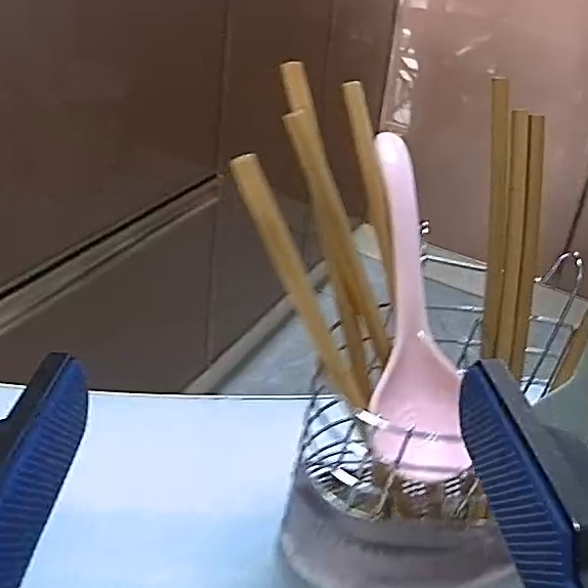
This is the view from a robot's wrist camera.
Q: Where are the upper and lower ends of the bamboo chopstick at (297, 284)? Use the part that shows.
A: (239, 156) and (355, 412)
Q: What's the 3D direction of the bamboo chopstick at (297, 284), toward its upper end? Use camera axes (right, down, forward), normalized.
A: x=-0.38, y=-0.84, z=-0.38
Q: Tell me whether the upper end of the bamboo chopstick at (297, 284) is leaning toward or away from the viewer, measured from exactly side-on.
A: toward
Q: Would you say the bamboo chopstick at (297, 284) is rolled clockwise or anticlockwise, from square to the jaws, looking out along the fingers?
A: anticlockwise
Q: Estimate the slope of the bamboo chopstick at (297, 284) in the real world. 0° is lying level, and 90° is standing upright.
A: 58°
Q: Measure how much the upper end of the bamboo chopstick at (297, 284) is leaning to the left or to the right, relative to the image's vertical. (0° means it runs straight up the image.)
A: left by 24°
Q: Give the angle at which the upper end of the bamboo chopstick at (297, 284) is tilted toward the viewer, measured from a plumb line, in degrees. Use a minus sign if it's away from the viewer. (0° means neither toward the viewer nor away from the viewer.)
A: -8
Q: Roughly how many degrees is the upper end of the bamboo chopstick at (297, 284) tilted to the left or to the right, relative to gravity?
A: left by 31°
